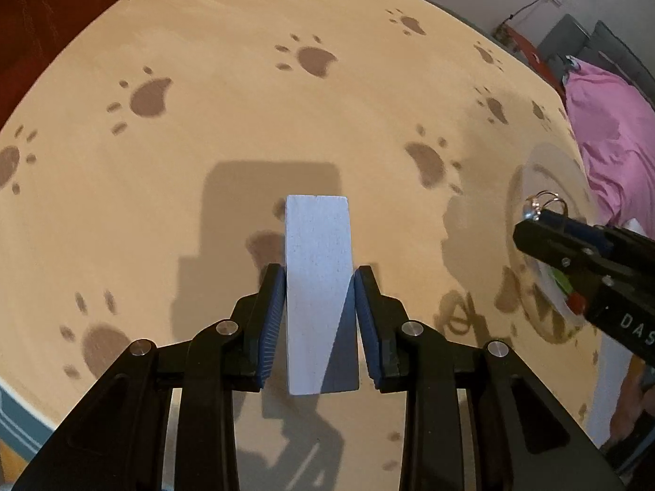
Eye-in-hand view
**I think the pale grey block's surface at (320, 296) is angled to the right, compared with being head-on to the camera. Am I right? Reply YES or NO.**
YES

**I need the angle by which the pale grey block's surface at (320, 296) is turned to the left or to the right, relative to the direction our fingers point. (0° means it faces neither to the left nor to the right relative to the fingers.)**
Right by 11 degrees

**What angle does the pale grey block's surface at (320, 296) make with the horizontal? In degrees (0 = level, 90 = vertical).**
5 degrees

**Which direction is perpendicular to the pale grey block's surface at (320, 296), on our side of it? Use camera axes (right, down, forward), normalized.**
(0.20, -0.25, -0.95)

